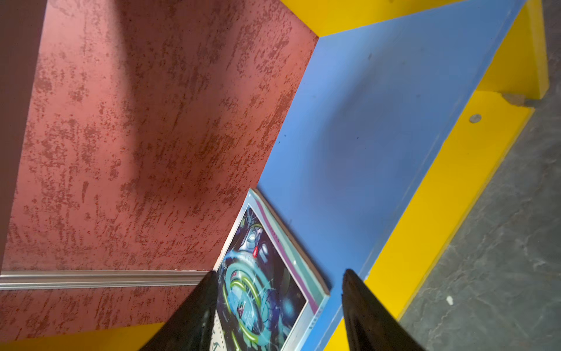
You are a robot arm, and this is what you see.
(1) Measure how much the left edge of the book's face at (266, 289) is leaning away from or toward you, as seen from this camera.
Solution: 56° away
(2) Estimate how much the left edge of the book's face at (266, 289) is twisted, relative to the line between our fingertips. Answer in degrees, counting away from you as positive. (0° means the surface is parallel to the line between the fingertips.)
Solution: 53
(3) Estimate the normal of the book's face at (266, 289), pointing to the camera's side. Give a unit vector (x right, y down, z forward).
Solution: [-0.79, -0.24, -0.57]
